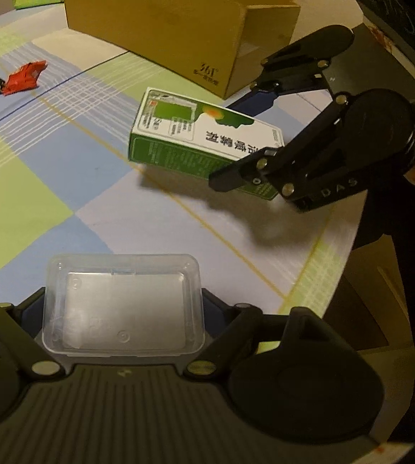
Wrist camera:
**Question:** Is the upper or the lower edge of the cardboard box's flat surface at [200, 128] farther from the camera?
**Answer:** the upper edge

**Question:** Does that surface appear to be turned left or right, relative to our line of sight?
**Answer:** right

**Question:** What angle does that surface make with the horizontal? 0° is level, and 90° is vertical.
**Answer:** 4 degrees

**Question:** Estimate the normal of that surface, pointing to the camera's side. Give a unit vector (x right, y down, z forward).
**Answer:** x=0.33, y=-0.37, z=-0.87

